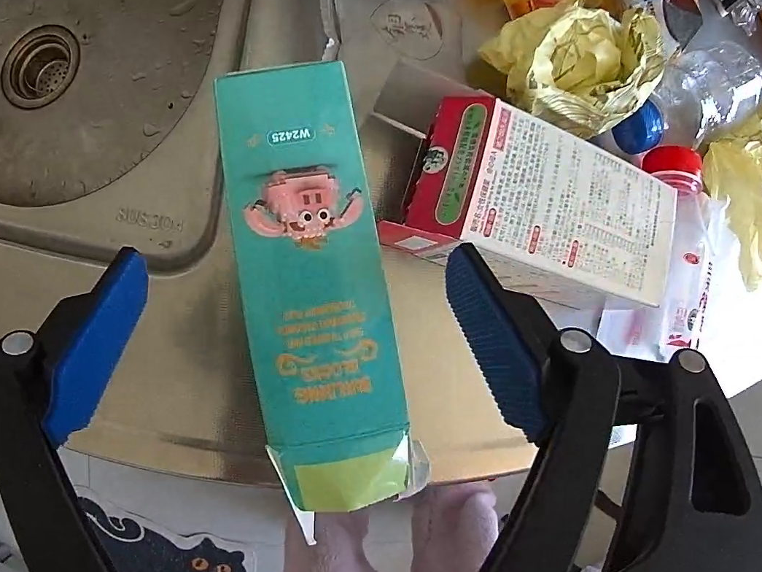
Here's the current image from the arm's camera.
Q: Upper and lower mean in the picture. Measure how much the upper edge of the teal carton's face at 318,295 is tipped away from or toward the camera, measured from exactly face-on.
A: 2° toward the camera
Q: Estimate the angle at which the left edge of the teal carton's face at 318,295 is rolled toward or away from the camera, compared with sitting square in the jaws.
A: 0°
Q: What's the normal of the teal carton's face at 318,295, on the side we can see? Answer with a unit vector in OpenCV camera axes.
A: (0.20, 0.00, -0.98)
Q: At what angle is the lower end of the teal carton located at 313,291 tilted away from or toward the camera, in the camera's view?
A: 2° away from the camera
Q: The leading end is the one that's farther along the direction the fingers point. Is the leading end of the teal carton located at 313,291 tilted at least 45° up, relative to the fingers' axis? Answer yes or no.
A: yes
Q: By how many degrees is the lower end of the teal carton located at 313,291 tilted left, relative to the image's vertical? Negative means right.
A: -10
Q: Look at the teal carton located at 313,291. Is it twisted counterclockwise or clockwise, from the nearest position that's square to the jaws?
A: counterclockwise
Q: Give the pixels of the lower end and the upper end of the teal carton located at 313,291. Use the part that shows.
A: 351,511 and 276,66
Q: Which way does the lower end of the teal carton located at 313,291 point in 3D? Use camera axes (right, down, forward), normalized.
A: (0.19, 0.98, 0.04)
